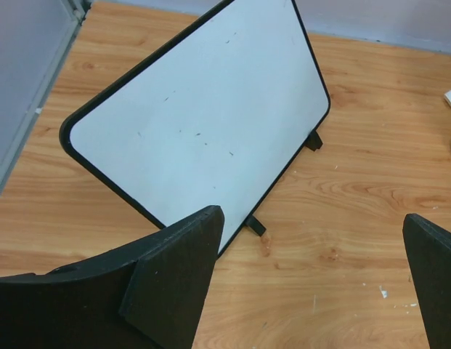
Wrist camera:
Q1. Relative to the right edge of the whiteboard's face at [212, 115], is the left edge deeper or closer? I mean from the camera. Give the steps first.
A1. Normal (right, down, forward): x=0.61, y=0.19, z=-0.77
Result: closer

